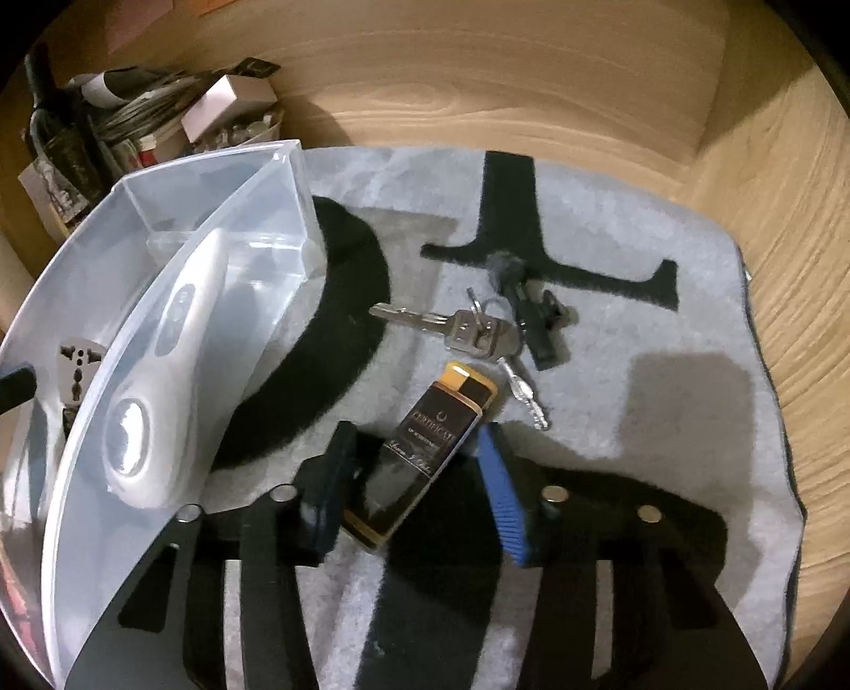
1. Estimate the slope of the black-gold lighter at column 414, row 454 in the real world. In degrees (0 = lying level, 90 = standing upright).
0 degrees
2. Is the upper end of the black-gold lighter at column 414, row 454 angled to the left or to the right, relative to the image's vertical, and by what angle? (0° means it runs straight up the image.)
right by 35 degrees
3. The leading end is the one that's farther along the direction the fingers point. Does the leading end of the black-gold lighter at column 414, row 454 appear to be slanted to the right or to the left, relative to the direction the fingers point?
right
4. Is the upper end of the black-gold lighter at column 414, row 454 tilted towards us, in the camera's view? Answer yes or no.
no
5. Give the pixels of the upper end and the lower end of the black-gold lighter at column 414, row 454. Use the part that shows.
column 472, row 368 and column 354, row 537
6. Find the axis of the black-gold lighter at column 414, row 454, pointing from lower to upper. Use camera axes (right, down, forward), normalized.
x=0.54, y=-0.71, z=0.45
